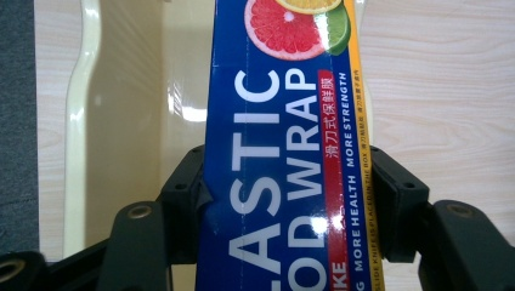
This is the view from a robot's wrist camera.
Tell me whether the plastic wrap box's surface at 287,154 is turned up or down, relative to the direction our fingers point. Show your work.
Normal (right, down, forward): [0.01, -0.27, -0.96]
Fingers: [0.00, -0.30, 0.95]
Result: up
